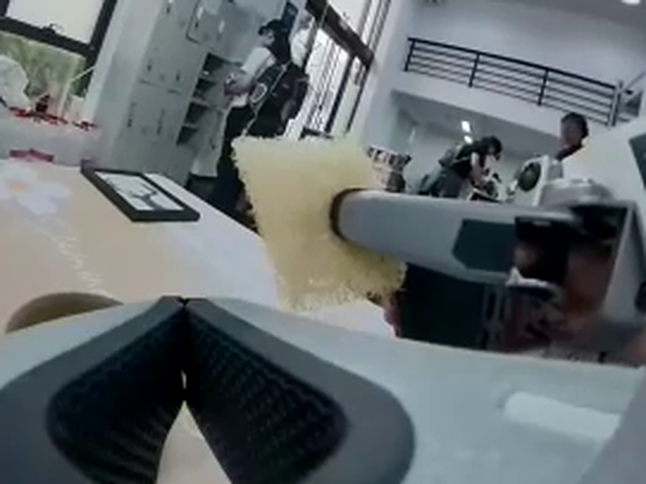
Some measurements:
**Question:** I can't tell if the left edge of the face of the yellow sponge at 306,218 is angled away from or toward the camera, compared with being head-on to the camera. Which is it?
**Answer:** Toward.

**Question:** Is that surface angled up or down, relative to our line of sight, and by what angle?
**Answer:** 5 deg up.

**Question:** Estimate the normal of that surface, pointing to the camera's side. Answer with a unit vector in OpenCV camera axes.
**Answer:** x=0.24, y=-0.03, z=-0.97

